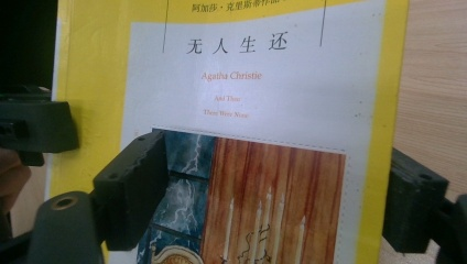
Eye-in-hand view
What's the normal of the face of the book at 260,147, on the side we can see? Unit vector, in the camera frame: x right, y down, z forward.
[-0.35, 0.00, -0.94]
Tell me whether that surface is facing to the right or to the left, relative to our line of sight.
Left
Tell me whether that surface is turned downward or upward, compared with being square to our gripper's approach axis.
Up
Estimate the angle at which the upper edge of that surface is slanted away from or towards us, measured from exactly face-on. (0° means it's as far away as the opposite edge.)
Towards by 4 degrees
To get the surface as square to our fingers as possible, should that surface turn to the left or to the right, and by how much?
Turn it right by 22 degrees
